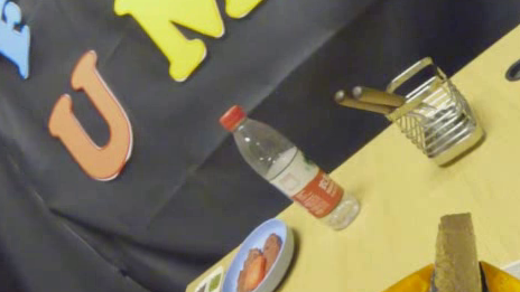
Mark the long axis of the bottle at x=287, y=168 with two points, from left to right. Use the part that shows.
x=227, y=112 and x=351, y=221
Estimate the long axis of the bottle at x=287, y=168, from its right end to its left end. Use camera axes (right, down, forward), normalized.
(-0.70, -0.71, -0.07)
